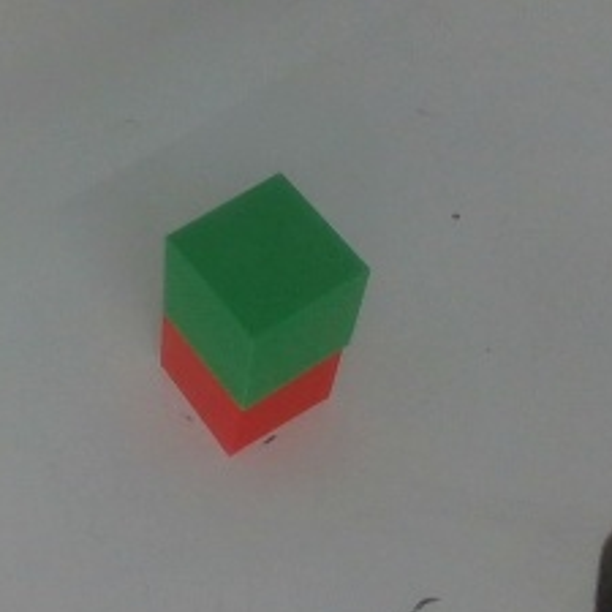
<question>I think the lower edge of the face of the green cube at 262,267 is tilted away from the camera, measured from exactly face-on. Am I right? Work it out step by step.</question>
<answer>Normal (right, down, forward): (0.06, -0.48, -0.88)
Result: no</answer>
